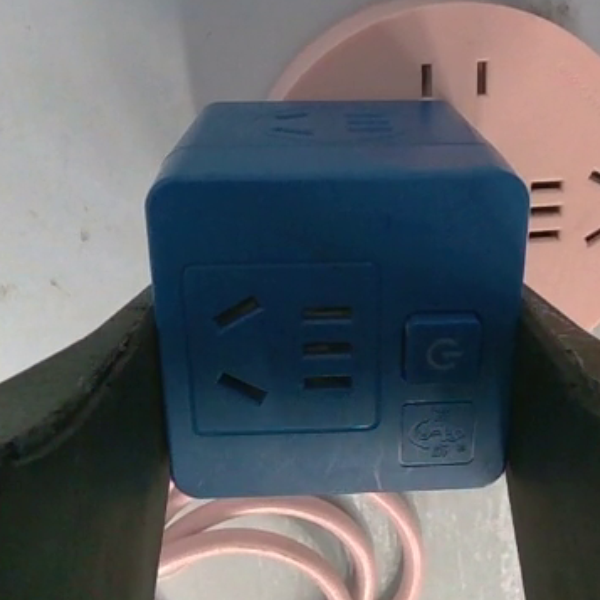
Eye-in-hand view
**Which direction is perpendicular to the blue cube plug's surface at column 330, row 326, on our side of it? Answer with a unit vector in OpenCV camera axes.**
[0.01, 0.45, -0.89]

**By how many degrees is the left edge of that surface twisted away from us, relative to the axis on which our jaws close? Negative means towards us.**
-4

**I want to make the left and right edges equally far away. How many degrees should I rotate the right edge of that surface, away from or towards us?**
Turn it towards us by 3 deg

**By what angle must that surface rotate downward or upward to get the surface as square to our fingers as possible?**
Turn it down by 31 deg

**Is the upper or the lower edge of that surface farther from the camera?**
Lower

